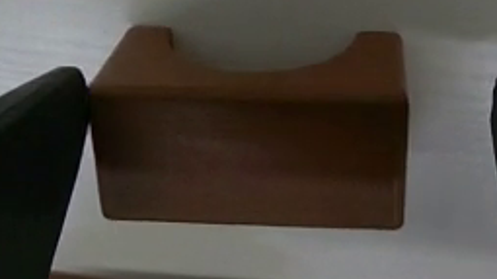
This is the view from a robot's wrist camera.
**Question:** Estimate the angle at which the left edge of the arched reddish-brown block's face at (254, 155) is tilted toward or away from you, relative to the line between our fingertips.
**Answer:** Away by 3 deg

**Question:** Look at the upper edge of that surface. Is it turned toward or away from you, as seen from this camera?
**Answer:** Toward

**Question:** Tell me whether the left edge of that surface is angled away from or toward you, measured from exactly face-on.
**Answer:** Away

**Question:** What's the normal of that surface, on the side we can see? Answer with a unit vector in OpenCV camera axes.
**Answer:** (-0.14, 0.51, -0.85)

